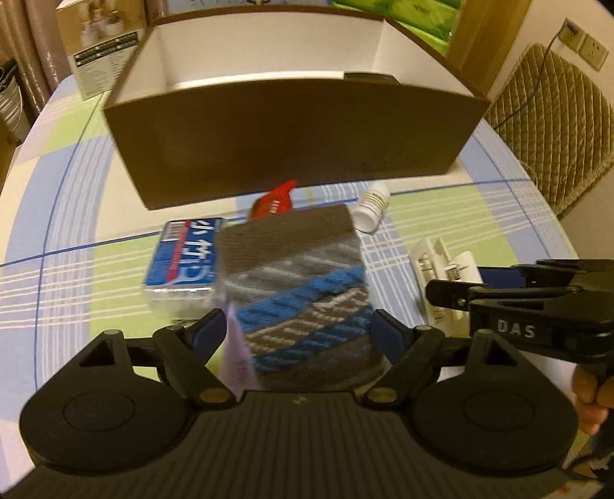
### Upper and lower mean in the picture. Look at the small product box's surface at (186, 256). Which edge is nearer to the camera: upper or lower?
The lower edge.

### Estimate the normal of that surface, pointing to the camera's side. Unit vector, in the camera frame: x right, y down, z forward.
[0.05, -0.76, -0.65]

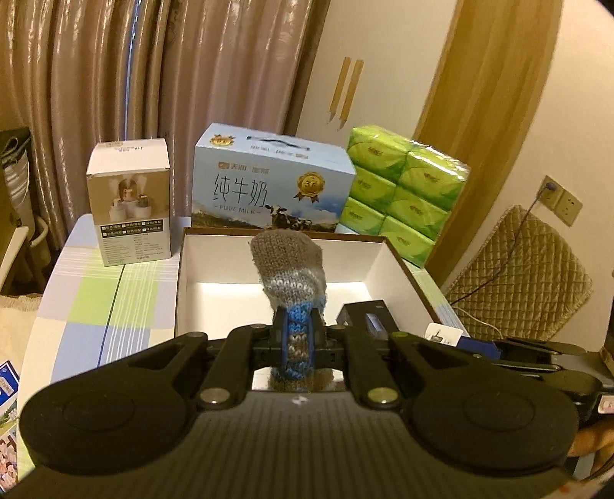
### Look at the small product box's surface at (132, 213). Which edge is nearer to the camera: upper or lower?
The upper edge.

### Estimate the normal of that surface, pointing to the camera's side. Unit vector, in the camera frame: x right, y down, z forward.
[0.46, 0.65, -0.60]

